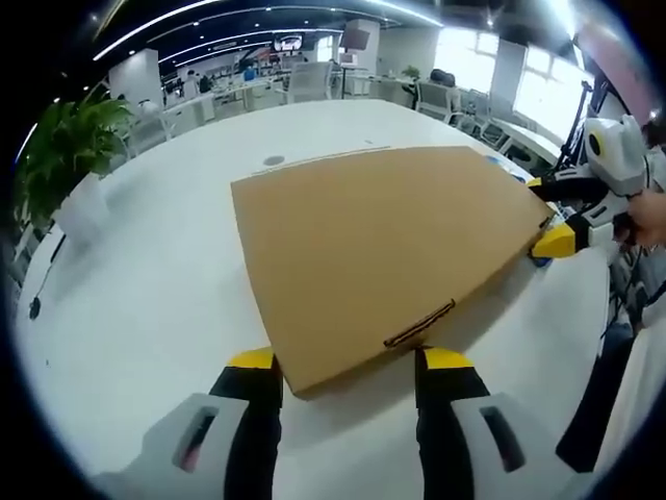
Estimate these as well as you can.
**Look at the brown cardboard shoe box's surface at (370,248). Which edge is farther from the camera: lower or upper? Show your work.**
Normal (right, down, forward): [0.03, -0.62, -0.78]
Result: upper

